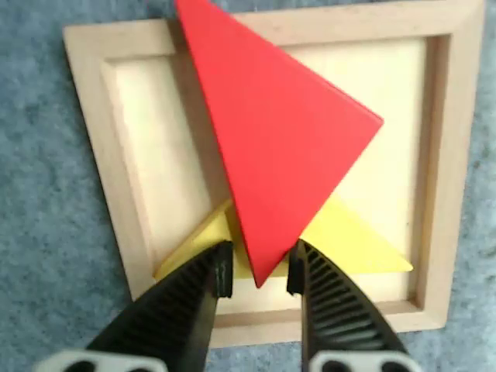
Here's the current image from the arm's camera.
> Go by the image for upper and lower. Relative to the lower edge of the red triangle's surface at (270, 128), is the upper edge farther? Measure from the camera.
No.
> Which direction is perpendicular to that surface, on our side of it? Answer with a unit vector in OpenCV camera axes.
x=-0.03, y=0.38, z=-0.93
